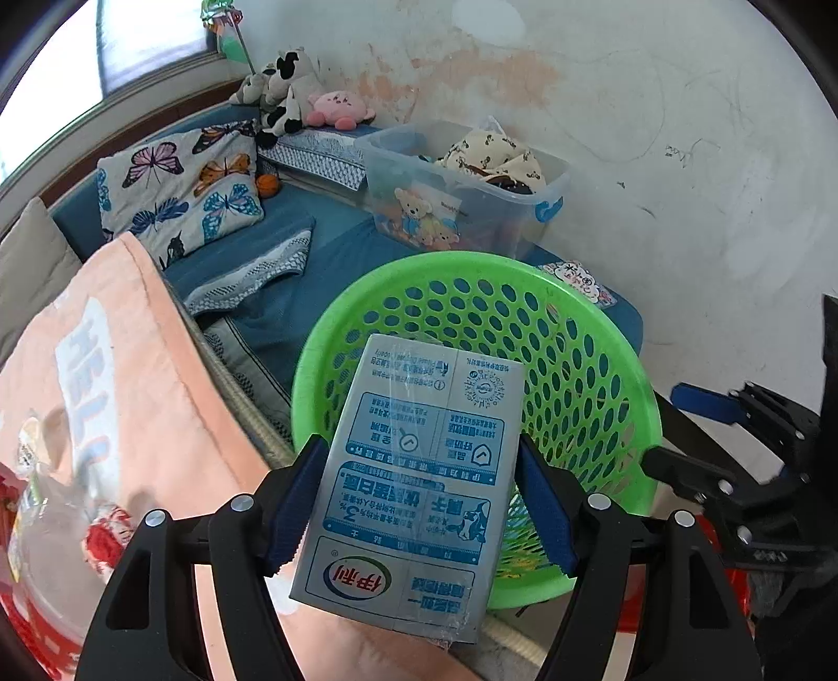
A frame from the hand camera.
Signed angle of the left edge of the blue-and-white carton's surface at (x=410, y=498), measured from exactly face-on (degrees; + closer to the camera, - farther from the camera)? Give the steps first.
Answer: Normal (right, down, forward): [0.00, -0.57, -0.82]
Result: -1
